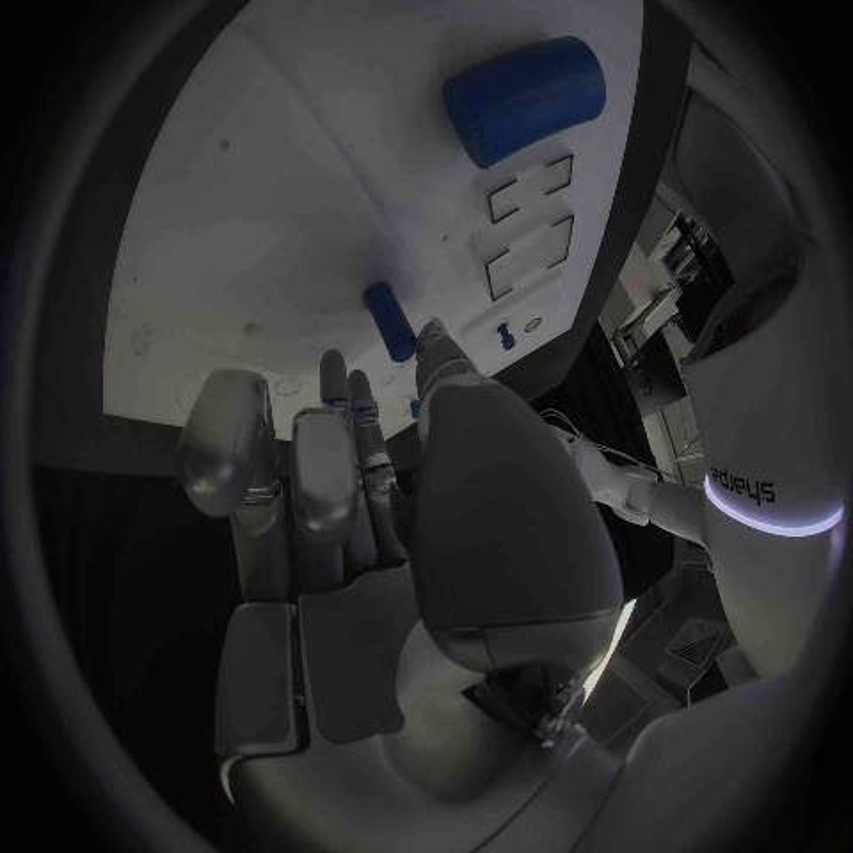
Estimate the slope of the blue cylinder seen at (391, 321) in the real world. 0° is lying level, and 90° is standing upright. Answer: 86 degrees
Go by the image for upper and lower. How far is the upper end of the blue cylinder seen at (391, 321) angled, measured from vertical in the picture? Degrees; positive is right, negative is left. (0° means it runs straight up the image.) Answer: -24
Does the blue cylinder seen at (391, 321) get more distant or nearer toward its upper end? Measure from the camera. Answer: More distant
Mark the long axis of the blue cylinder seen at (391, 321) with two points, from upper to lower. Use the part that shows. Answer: (375, 284) and (408, 358)
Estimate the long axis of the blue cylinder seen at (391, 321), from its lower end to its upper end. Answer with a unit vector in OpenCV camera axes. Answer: [-0.45, -0.87, 0.20]
